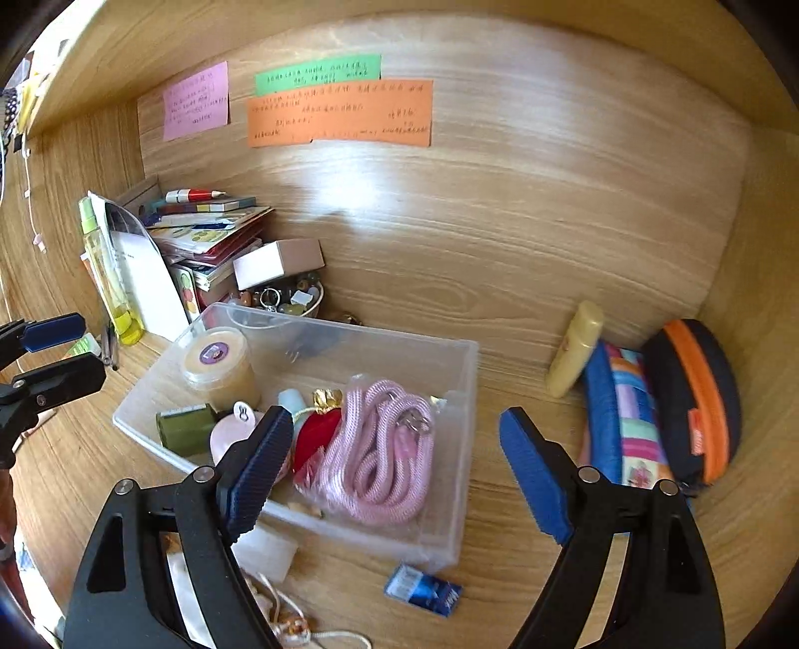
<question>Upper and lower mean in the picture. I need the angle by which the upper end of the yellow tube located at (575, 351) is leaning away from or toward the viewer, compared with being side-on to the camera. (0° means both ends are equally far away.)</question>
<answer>33 deg toward</answer>
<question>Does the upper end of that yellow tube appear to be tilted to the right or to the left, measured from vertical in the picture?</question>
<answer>right</answer>
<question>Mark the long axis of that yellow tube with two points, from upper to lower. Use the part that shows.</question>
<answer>(594, 303) and (552, 398)</answer>
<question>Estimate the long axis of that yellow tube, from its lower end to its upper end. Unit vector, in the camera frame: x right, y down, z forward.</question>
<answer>x=0.03, y=-0.82, z=-0.57</answer>
